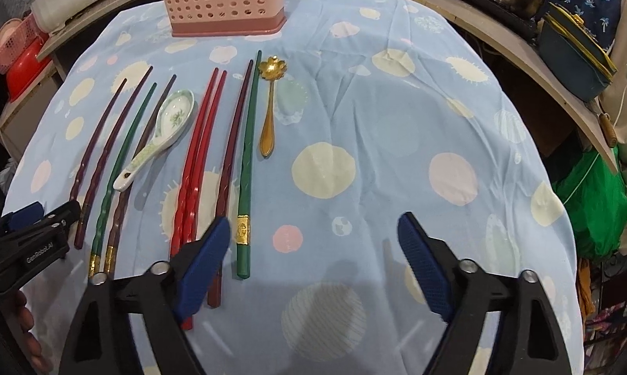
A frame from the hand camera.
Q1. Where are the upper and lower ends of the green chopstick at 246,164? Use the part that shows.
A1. 260,50 and 243,279

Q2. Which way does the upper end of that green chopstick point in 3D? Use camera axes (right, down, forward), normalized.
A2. [-0.09, -0.87, 0.48]

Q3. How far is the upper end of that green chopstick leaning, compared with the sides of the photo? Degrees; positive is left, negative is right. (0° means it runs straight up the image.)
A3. -4

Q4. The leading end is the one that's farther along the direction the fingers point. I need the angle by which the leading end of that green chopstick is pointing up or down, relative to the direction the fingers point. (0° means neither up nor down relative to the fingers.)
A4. 39 degrees up

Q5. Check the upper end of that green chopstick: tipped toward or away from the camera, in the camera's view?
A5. Away from the camera

